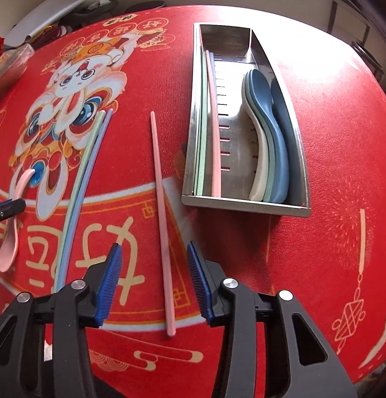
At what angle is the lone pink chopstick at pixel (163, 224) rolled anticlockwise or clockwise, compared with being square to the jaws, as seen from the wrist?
Anticlockwise by 5 degrees
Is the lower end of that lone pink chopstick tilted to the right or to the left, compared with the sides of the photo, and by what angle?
To the right by 5 degrees
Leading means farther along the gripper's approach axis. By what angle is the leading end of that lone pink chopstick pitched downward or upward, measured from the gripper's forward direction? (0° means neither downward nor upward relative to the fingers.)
Upward by 59 degrees
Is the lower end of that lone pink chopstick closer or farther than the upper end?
Closer
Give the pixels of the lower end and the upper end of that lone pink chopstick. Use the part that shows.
(171, 336) and (152, 111)
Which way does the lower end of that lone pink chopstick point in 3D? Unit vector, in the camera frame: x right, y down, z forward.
(0.13, 0.95, -0.27)
